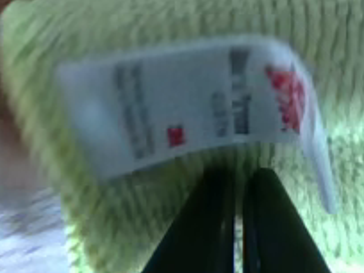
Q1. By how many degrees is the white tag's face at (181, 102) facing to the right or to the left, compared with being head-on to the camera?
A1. 1 degree right

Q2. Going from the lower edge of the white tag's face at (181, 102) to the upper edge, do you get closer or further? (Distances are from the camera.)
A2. closer

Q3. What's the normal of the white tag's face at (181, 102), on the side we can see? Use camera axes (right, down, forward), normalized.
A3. (0.02, 0.61, -0.79)

